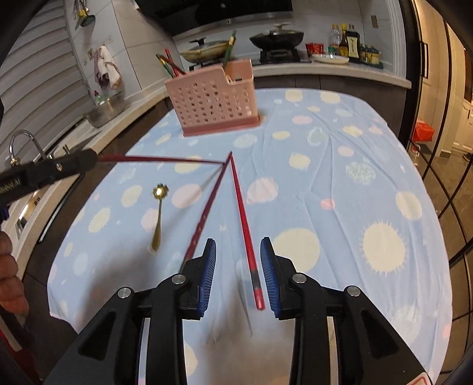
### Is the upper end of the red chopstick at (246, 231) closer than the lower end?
no

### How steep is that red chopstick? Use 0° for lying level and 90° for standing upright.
0°

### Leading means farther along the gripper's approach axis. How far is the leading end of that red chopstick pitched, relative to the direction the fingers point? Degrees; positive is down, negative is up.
-31

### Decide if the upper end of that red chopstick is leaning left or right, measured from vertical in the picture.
left

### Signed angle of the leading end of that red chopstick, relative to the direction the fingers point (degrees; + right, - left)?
-9

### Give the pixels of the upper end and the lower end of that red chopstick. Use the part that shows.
(230, 152) and (261, 309)

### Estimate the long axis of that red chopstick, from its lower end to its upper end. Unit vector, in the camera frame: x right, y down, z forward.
x=-0.13, y=-0.69, z=0.71

